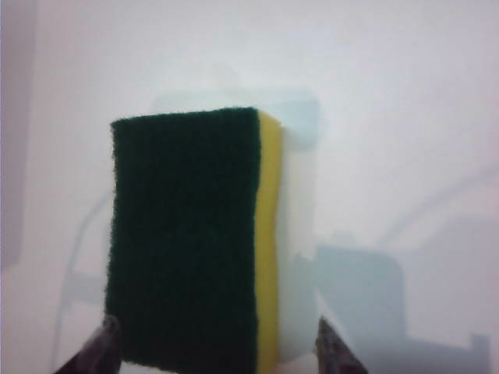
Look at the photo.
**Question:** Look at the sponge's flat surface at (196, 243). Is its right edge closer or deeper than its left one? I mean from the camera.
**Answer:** Closer

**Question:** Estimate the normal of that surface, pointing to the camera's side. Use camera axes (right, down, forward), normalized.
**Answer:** [-0.40, -0.06, -0.92]

